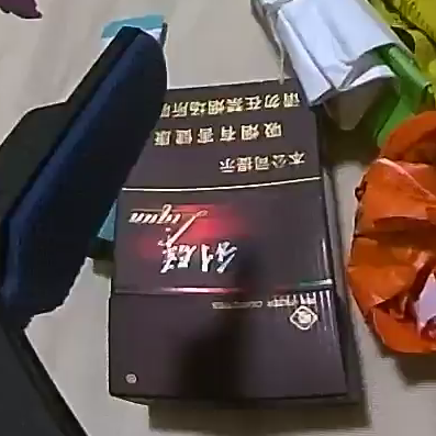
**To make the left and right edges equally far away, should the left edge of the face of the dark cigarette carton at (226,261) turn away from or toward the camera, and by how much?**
turn it 18° toward the camera

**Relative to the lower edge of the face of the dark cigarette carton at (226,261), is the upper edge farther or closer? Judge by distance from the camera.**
farther

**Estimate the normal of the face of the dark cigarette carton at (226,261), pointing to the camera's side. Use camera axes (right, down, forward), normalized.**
(-0.29, -0.36, -0.89)

